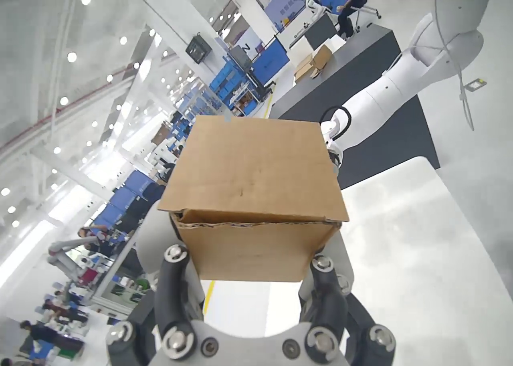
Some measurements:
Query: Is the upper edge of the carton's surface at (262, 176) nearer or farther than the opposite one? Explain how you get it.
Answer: Normal (right, down, forward): (0.06, -0.69, -0.72)
Result: Farther
